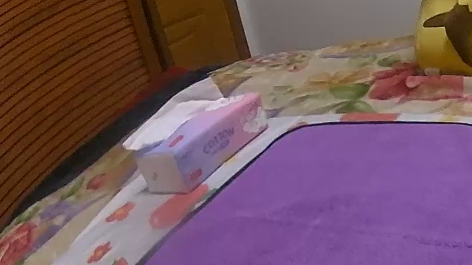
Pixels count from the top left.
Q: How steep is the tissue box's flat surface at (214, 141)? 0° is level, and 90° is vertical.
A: 88 degrees
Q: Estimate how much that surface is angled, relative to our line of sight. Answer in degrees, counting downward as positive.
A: 0
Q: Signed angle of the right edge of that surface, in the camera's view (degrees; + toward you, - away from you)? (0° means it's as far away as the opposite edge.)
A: -42
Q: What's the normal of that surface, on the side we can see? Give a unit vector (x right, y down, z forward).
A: x=0.71, y=0.00, z=-0.70
